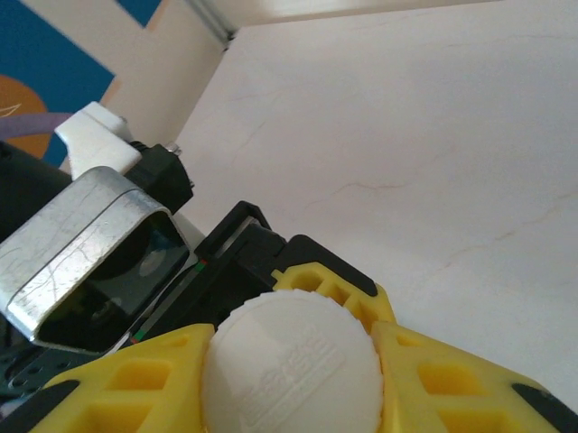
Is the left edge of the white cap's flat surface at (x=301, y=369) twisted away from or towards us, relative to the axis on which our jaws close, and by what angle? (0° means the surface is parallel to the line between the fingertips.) 0 degrees.
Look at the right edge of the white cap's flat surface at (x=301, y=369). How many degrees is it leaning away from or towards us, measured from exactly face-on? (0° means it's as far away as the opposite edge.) 2 degrees away.
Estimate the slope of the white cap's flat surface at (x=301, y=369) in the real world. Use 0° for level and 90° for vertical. 30 degrees.
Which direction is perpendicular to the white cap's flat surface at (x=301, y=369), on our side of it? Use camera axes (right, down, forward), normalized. [0.00, -0.45, -0.89]
